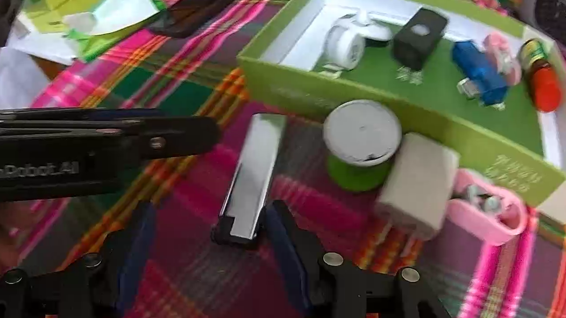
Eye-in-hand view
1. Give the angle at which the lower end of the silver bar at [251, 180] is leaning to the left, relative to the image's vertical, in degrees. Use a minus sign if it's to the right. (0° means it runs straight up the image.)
16
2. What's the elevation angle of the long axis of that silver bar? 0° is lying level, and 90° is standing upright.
2°.
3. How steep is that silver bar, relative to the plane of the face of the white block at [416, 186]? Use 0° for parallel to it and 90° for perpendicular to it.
2°.
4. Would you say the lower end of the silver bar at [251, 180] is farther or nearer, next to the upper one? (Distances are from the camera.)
Nearer.
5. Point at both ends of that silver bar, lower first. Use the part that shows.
[230, 247] and [270, 111]
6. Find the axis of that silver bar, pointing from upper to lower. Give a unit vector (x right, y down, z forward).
[-0.19, 0.85, -0.49]
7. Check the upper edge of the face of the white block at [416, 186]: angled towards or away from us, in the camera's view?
Away.
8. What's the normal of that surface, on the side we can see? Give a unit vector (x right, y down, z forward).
[-0.11, -0.48, -0.87]
